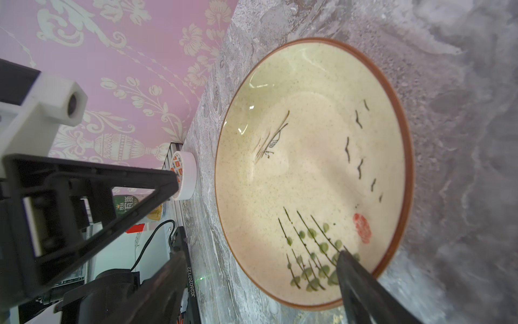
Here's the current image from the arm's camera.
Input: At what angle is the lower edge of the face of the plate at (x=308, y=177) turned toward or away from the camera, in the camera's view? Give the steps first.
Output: Normal (right, down, forward): (-0.76, -0.06, -0.64)
Result: 0°.
